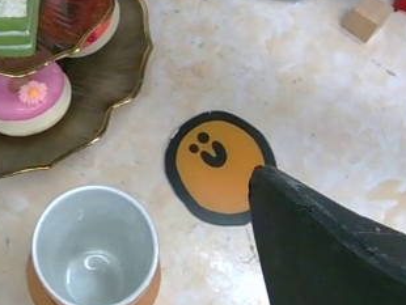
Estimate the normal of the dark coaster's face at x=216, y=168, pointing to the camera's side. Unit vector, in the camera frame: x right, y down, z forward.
x=0.15, y=-0.43, z=-0.89
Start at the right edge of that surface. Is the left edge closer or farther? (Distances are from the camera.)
Closer
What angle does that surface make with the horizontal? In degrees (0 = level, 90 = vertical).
0 deg
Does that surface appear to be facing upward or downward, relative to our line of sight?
Up
